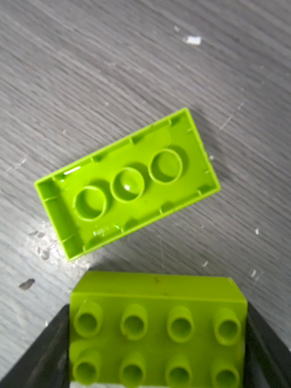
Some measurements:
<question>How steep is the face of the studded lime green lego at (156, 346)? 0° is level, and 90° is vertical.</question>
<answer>5 degrees</answer>
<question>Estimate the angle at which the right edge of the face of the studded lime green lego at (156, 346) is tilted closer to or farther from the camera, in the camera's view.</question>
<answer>closer by 2 degrees</answer>
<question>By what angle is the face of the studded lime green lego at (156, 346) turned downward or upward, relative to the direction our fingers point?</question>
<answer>up by 30 degrees</answer>
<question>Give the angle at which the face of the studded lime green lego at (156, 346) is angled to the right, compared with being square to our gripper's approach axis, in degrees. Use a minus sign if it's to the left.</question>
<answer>-2</answer>
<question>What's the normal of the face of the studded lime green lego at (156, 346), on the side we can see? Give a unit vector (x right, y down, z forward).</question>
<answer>x=-0.07, y=0.00, z=-1.00</answer>
